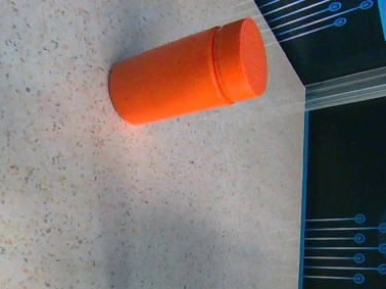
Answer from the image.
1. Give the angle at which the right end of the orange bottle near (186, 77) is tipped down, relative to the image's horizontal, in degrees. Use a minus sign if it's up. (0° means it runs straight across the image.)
-16
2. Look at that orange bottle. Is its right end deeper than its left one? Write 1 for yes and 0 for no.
0
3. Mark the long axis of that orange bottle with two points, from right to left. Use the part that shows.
(265, 54) and (111, 98)
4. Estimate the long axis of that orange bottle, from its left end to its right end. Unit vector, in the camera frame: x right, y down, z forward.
[0.87, -0.14, -0.48]
